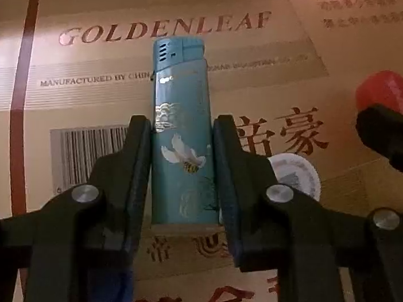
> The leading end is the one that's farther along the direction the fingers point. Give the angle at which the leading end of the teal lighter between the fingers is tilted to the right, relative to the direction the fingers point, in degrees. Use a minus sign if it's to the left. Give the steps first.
Ends: upper (182,36); lower (184,229)
Axis, lower to upper (right, down, forward): x=-0.04, y=-0.91, z=0.42
Fingers: x=-0.06, y=-0.56, z=0.83
Result: 0
